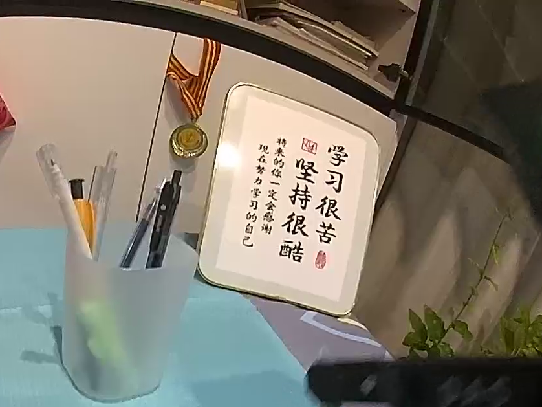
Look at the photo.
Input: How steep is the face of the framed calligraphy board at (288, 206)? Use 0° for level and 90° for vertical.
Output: 65°
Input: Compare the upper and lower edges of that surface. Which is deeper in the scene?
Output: the upper edge
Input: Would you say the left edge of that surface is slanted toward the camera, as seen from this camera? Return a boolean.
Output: true
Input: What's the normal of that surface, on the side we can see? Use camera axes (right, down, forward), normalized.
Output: (0.34, -0.15, -0.93)
